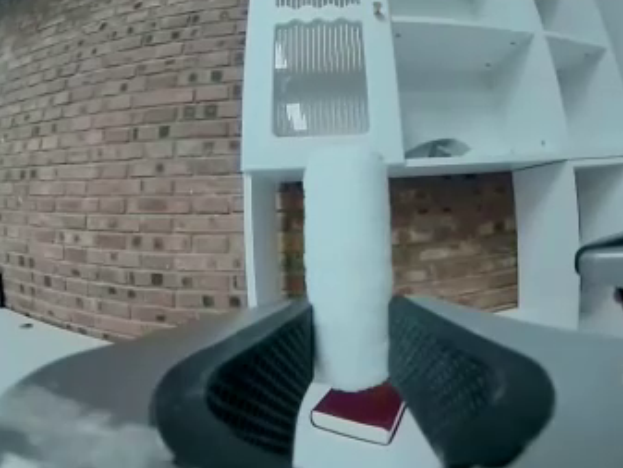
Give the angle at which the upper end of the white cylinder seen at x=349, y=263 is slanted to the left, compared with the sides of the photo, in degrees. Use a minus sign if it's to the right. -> 1
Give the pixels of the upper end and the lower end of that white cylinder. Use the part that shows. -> x=346, y=146 and x=352, y=391
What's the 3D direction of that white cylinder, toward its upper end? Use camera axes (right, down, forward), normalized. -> x=-0.01, y=-1.00, z=-0.06
